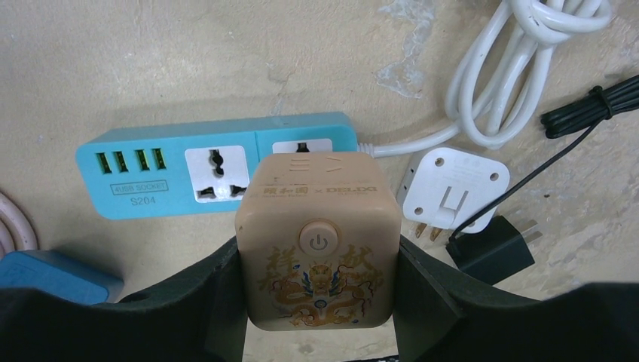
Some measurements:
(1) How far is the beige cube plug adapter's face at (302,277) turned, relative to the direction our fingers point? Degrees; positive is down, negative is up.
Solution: -29
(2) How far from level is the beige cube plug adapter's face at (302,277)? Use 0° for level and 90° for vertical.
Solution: 6°
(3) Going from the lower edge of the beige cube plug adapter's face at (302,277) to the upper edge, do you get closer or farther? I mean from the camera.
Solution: Closer
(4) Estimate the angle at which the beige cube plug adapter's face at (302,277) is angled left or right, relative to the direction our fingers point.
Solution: 2° right
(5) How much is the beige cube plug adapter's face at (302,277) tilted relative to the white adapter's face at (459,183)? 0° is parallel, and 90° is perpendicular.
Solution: 7°
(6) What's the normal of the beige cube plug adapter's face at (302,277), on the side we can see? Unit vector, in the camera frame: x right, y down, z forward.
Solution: (0.01, 0.29, -0.96)
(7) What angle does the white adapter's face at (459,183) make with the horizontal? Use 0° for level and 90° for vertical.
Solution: 1°
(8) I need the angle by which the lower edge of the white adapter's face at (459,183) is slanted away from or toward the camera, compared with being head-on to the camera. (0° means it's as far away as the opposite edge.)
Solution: 26° away
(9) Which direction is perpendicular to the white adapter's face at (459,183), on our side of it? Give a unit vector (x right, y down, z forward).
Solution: (0.01, 0.40, -0.92)
